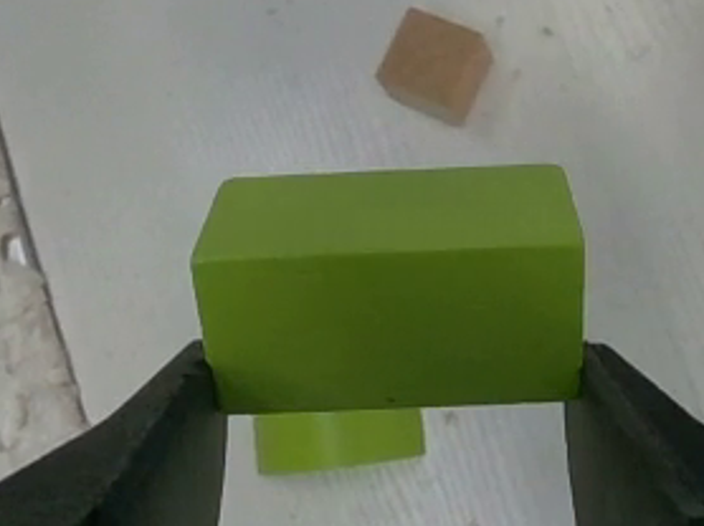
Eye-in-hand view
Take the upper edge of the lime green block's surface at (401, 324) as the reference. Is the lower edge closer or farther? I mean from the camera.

Farther

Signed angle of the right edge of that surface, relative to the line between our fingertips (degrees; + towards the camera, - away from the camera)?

-1

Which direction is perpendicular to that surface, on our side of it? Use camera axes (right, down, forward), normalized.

(-0.04, 0.48, -0.88)

